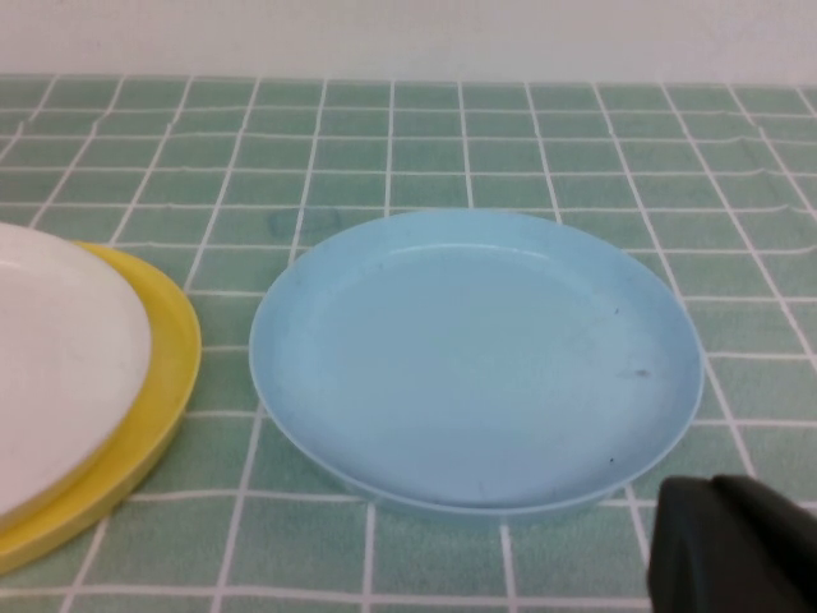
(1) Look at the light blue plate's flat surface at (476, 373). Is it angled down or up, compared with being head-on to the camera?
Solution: Up.
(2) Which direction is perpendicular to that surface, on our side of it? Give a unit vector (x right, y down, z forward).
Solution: (0.02, -0.74, -0.67)
